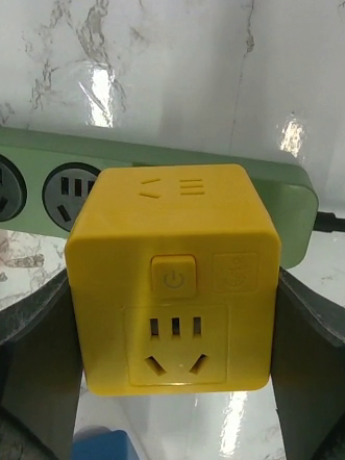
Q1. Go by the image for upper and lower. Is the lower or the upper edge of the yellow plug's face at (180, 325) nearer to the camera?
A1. the upper edge

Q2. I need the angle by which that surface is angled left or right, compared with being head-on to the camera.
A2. right by 1°

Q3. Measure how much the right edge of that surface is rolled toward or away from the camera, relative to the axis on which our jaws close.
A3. away from the camera by 1°

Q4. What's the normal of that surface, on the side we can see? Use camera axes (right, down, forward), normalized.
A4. (-0.01, 0.41, -0.91)

